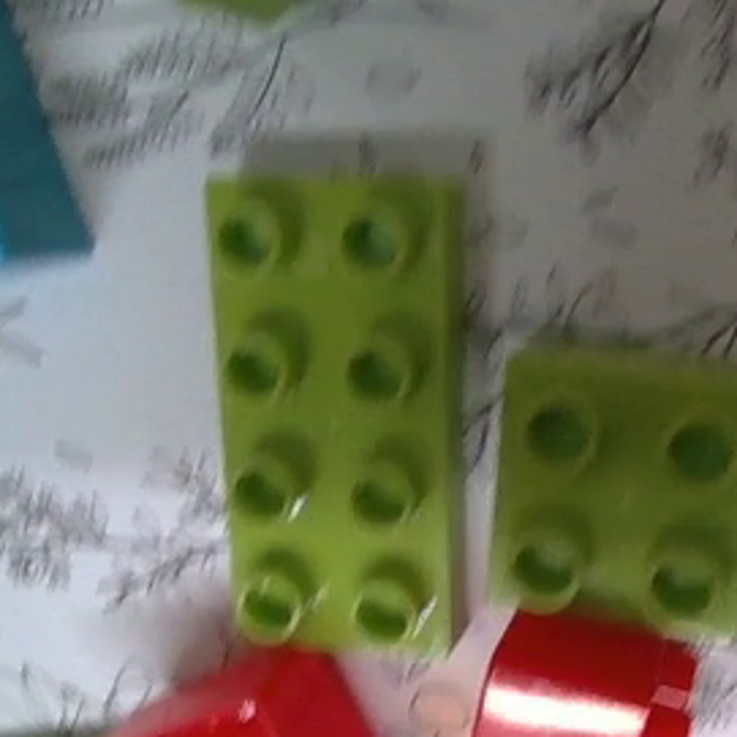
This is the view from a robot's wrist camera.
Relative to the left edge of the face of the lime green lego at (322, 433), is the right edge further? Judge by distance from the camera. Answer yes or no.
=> No
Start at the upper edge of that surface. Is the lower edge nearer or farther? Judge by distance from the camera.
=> Farther
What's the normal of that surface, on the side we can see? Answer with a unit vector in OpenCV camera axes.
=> (-0.32, 0.16, -0.93)
